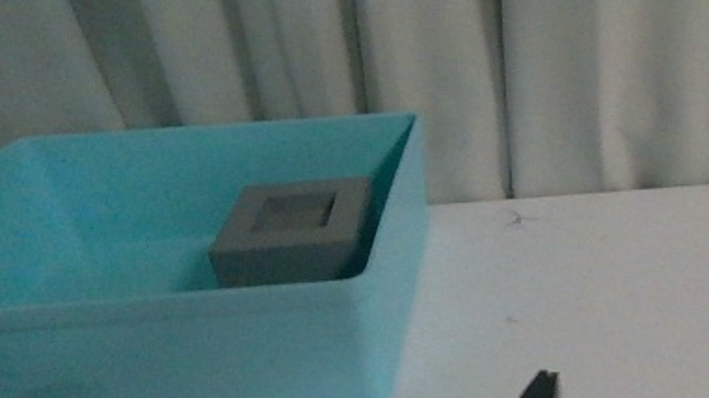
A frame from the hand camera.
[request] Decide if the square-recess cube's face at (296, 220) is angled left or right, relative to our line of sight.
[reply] left
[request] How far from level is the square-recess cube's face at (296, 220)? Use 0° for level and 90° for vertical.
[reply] 1 degree
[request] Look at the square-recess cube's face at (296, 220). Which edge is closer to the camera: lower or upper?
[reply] lower
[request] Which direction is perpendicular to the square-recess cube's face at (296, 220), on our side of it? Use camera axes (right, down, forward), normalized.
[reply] (-0.16, -0.86, -0.49)
